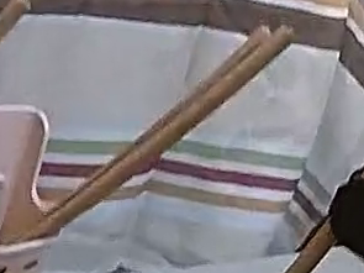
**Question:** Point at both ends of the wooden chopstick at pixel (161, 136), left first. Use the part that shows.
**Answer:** (28, 240) and (286, 26)

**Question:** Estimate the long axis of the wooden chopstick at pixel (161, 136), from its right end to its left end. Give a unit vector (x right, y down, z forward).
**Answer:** x=-0.78, y=0.61, z=0.14

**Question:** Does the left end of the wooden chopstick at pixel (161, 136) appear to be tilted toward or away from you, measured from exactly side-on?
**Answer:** Away from me.

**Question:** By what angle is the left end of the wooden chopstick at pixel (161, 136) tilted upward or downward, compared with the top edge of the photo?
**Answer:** Downward by 40 deg.

